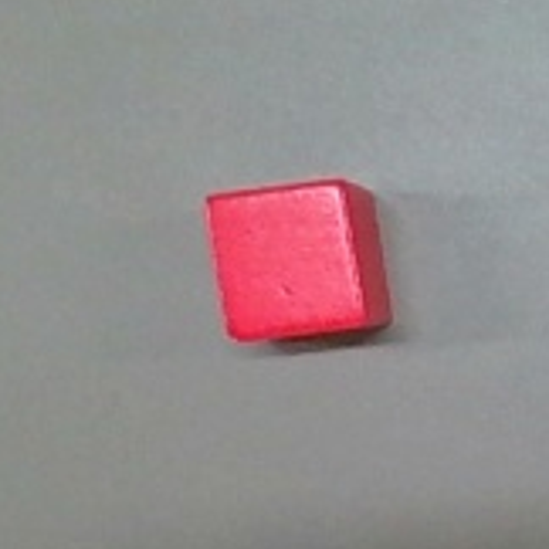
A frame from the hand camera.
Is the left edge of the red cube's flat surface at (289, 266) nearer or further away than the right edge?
further away

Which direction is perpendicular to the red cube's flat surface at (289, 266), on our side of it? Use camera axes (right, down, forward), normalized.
x=-0.27, y=0.02, z=-0.96

